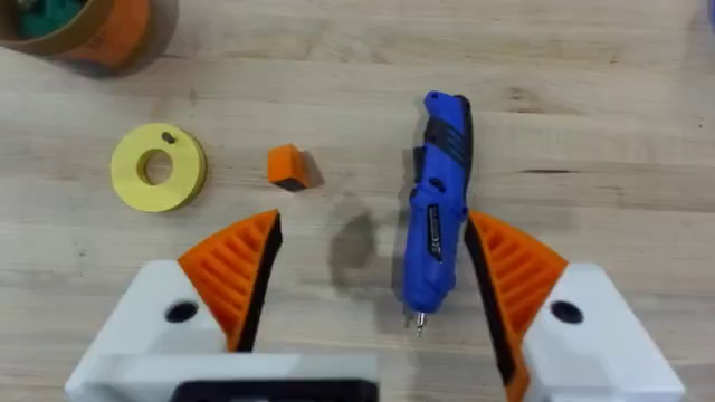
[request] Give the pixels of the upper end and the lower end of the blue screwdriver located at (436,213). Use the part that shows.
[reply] (454,93) and (418,335)
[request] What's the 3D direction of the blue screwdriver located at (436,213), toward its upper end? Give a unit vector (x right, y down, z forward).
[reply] [0.17, -0.98, 0.08]
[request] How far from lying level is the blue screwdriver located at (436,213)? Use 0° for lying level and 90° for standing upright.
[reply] 1 degree
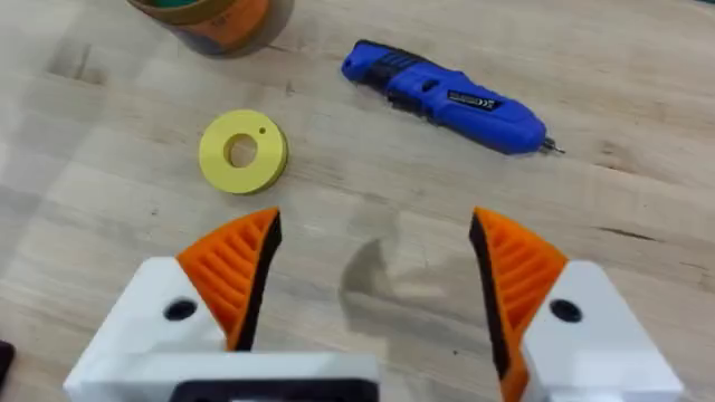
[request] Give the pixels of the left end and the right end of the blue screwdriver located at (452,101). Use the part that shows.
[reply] (347,52) and (563,152)
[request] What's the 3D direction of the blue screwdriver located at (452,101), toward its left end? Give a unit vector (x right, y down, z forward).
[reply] [-0.87, -0.46, 0.18]
